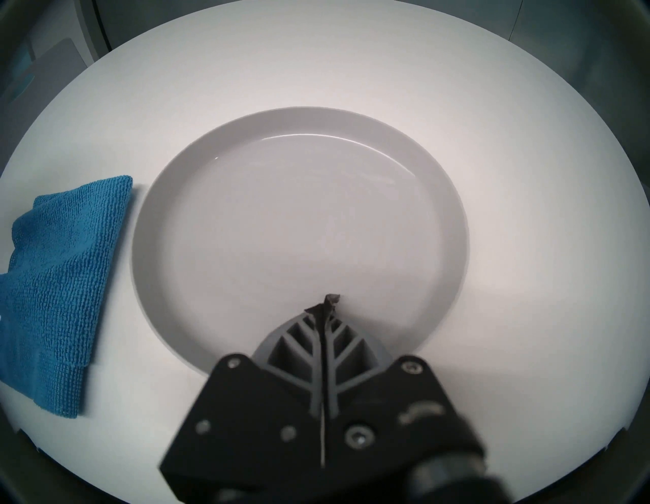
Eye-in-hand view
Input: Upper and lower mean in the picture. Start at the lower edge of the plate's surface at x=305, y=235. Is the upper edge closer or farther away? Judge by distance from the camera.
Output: Farther away.
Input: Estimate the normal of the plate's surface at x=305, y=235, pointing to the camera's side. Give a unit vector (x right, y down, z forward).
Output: (0.04, -0.45, -0.89)
